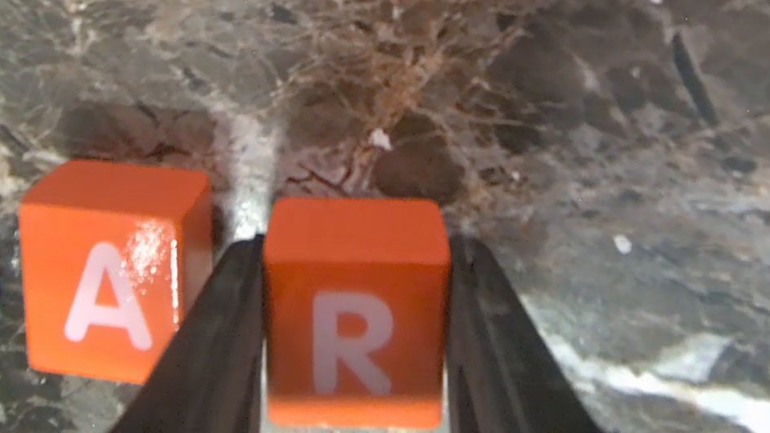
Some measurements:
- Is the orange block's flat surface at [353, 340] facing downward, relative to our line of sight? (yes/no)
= Yes.
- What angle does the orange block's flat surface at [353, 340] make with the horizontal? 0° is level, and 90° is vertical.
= 2°.
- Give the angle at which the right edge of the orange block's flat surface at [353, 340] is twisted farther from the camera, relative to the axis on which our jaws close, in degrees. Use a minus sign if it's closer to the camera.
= -4
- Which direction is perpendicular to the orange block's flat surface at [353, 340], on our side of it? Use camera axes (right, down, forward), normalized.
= [-0.02, 0.56, -0.83]
